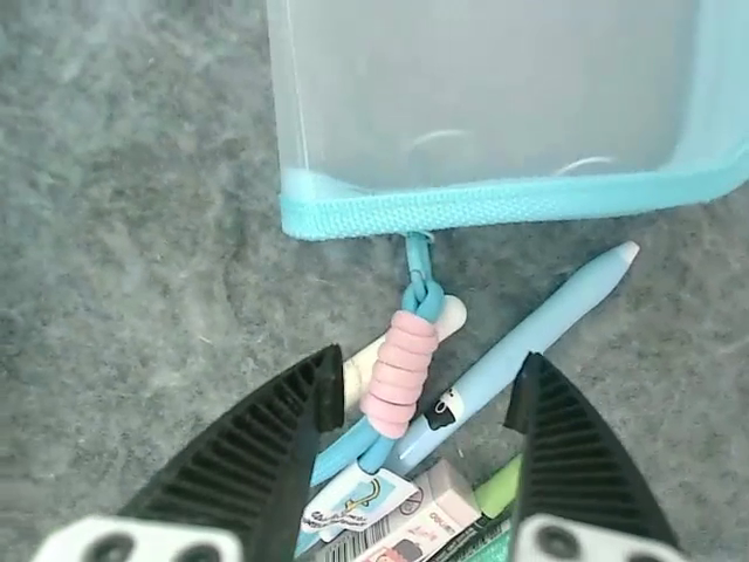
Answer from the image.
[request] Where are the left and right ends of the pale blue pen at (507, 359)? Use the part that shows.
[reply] (388, 471) and (633, 242)
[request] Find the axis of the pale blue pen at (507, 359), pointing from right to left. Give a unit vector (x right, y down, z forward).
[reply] x=-0.70, y=0.70, z=0.11
